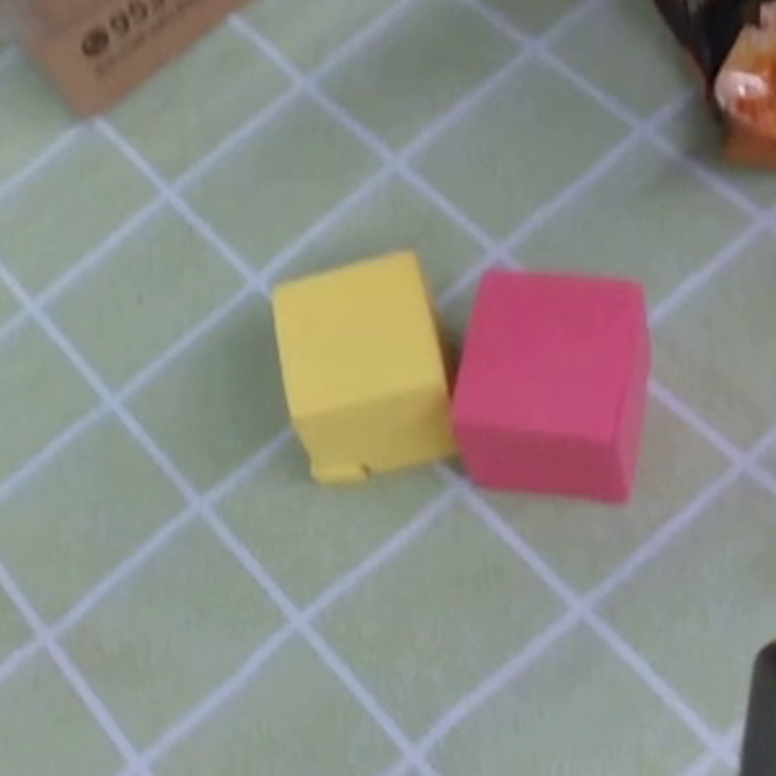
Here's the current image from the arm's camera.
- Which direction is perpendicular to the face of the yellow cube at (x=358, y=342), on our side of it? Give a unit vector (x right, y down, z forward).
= x=-0.21, y=-0.42, z=-0.88
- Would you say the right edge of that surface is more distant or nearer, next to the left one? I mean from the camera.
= Nearer
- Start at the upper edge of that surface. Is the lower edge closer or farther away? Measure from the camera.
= Closer
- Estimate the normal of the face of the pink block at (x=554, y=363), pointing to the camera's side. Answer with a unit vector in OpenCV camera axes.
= x=-0.24, y=-0.43, z=-0.87
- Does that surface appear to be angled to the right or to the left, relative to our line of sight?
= Left
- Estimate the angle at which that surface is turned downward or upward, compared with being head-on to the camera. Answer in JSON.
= {"direction": "up", "degrees": 26}
